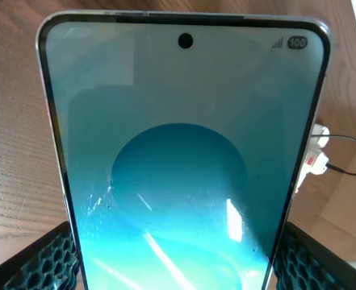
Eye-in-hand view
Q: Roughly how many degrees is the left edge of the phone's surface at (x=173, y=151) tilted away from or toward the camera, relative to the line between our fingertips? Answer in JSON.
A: {"direction": "none", "degrees": 0}
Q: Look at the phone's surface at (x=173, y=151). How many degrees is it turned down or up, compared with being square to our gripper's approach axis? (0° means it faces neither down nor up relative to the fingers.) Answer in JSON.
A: {"direction": "down", "degrees": 3}
